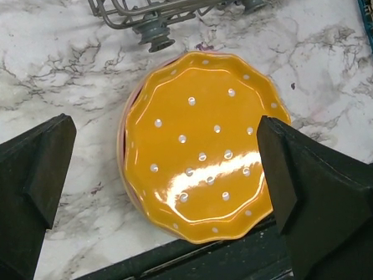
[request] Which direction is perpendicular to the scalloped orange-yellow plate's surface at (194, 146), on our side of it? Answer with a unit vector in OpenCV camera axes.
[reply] x=0.39, y=0.02, z=-0.92
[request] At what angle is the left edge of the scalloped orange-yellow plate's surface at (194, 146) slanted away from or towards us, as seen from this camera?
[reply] towards by 24°
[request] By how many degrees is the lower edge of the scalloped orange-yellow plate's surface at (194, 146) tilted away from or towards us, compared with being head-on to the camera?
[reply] away by 2°
